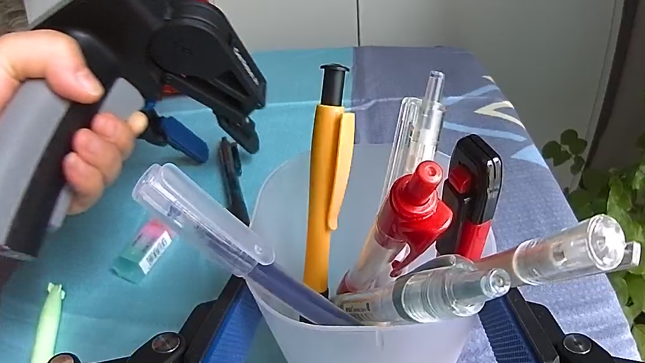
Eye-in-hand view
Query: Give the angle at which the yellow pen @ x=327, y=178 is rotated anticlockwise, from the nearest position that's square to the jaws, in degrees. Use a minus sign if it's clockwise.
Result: -8
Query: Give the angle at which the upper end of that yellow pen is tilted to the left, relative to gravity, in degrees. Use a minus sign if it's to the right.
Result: -13
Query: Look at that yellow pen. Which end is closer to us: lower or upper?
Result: upper
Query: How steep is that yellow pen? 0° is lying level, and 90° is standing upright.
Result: 69°
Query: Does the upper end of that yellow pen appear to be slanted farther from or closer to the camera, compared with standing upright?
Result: farther
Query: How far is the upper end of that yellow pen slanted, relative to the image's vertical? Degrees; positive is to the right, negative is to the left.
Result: 7
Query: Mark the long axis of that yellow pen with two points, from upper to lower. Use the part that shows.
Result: x=341, y=64 and x=315, y=292
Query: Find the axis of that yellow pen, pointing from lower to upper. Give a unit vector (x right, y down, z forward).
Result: [0.11, -0.94, -0.33]
